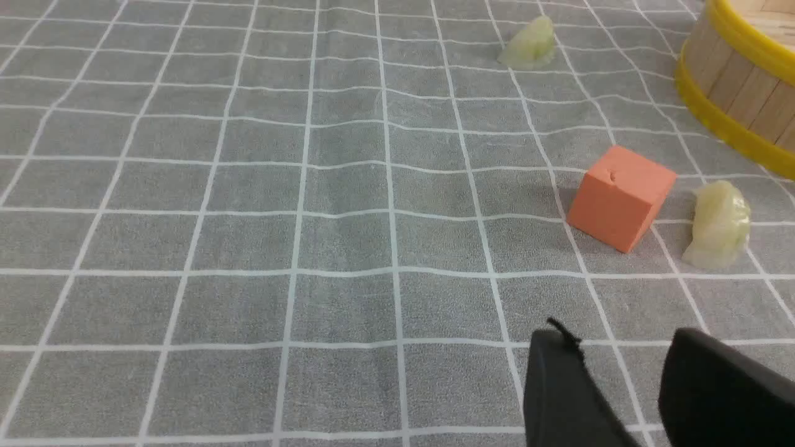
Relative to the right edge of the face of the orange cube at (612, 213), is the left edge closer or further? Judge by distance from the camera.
Further.
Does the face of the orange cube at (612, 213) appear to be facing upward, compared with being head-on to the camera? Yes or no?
No.
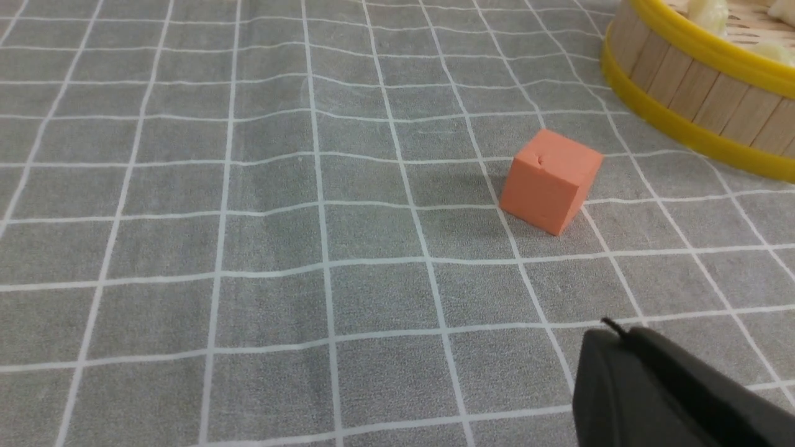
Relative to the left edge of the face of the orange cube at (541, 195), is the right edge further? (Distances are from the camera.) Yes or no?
No.
